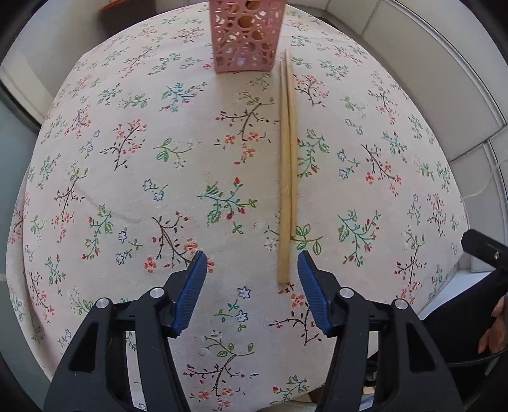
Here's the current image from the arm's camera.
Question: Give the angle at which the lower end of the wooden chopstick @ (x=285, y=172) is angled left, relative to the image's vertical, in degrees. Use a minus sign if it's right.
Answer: 0

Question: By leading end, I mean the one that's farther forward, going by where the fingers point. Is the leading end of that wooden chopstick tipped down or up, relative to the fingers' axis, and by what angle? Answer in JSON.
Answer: {"direction": "up", "degrees": 61}

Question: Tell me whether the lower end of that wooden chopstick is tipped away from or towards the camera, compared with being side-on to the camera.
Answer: Towards.

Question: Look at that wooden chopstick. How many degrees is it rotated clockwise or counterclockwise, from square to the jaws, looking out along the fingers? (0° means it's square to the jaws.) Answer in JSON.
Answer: {"direction": "clockwise", "degrees": 4}

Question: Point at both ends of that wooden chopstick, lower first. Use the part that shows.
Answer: (x=281, y=283) and (x=282, y=62)

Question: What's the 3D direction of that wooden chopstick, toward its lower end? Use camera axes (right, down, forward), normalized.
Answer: x=-0.06, y=0.97, z=-0.25

